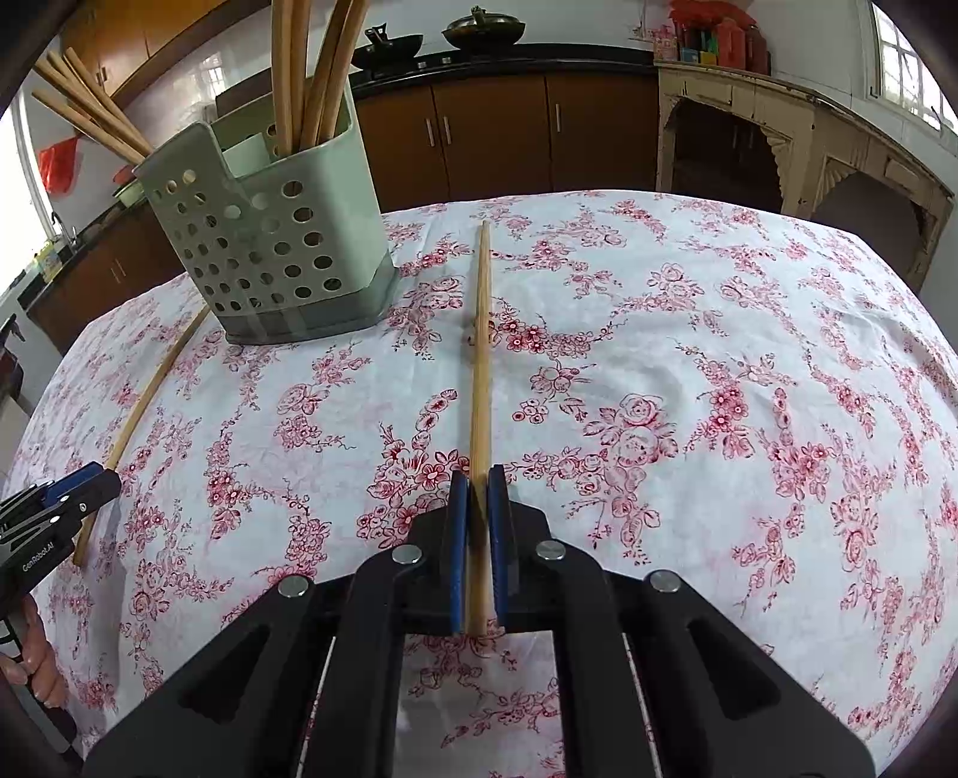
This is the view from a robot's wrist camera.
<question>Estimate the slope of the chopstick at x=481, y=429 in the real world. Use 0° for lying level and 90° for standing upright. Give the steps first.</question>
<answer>Ends: upper x=484, y=221; lower x=476, y=635
Axis, lower to upper (right, down, forward): x=0.02, y=-0.75, z=0.66
Up: x=-0.12, y=-0.64, z=-0.76
Result: 1 degree.</answer>
